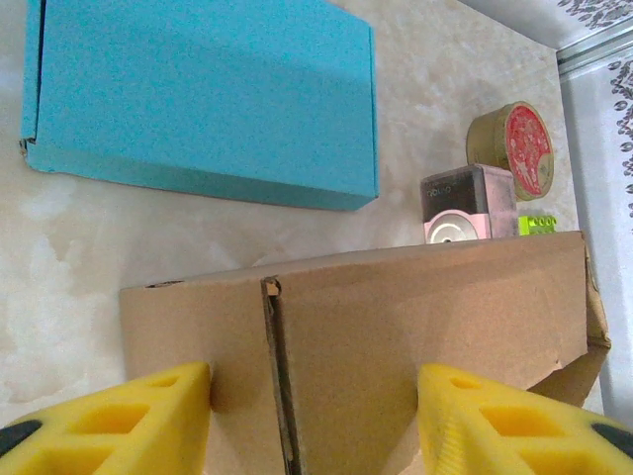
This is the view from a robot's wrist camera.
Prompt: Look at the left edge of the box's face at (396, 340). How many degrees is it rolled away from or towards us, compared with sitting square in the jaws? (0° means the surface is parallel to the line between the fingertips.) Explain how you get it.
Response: Normal (right, down, forward): [0.60, -0.09, -0.80]
Line between the fingertips: [1.00, 0.01, 0.01]
Result: towards by 36°

